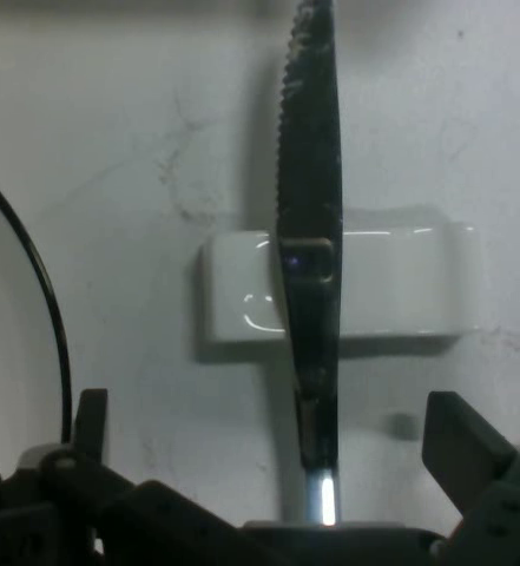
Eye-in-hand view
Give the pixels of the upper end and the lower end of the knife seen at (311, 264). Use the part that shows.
(305, 0) and (320, 523)
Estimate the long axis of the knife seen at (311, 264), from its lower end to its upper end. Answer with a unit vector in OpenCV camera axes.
x=-0.03, y=-0.99, z=-0.10
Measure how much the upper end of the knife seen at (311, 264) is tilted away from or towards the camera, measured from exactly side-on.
Towards by 5°
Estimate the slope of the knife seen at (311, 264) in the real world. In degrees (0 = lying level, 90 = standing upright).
11°
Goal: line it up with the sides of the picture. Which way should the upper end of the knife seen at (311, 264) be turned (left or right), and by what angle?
Turn it right by 2°
